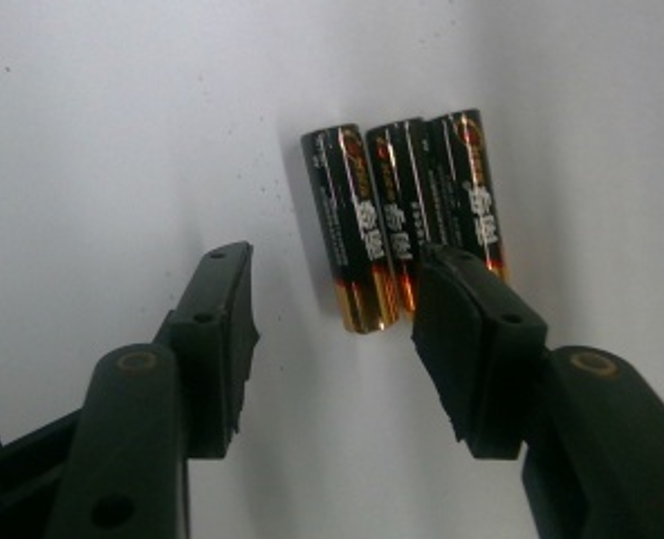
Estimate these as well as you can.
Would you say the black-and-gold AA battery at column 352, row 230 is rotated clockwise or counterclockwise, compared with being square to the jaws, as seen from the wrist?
Counterclockwise
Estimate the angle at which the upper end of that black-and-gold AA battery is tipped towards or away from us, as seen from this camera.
Towards us by 4 degrees
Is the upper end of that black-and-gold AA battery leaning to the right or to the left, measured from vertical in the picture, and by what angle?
To the left by 13 degrees
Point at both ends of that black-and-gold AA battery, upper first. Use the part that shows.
column 328, row 129 and column 375, row 330
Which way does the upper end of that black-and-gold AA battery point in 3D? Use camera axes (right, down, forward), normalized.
[-0.23, -0.96, -0.14]
